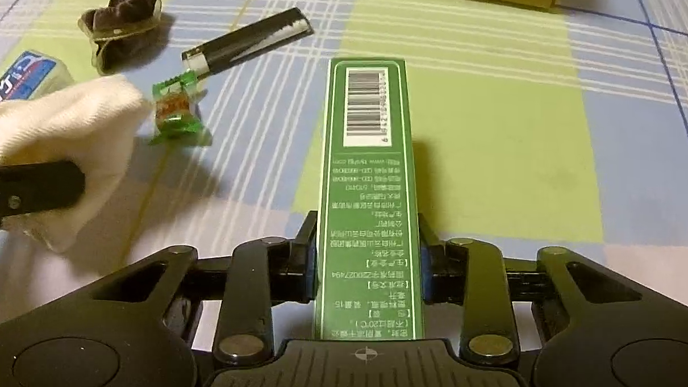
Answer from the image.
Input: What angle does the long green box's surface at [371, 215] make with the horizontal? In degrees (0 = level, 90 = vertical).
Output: 2°.
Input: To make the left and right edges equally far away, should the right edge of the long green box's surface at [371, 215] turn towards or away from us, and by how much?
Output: 0°.
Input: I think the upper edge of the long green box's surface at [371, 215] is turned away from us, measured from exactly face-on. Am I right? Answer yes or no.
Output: Yes.
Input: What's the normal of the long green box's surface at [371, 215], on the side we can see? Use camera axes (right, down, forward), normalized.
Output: [-0.06, -0.47, -0.88]
